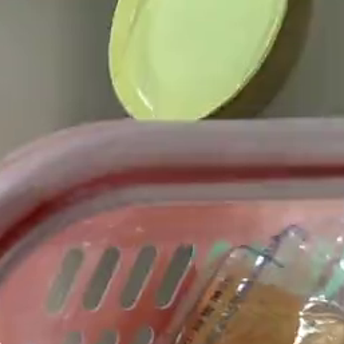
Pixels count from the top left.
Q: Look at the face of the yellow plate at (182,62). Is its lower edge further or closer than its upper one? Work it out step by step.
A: Normal (right, down, forward): [-0.59, -0.14, -0.79]
Result: closer
